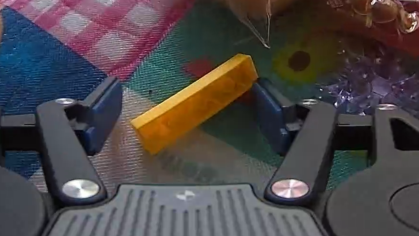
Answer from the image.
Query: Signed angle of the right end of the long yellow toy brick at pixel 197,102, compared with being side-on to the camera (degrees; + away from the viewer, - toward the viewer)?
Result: 13
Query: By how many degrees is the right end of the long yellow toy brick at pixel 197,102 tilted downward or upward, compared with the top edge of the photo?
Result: 34 deg upward
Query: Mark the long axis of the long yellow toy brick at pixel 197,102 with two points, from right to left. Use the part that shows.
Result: 254,62 and 139,140
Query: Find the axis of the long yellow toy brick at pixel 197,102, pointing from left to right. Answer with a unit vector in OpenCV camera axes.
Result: (0.80, -0.56, 0.22)
